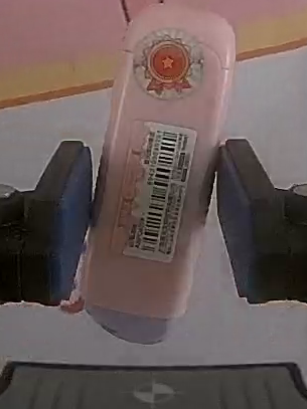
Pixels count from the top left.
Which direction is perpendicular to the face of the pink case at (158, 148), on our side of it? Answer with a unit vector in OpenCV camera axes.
(-0.08, 0.17, -0.98)
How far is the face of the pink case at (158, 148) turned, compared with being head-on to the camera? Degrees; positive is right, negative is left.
-4
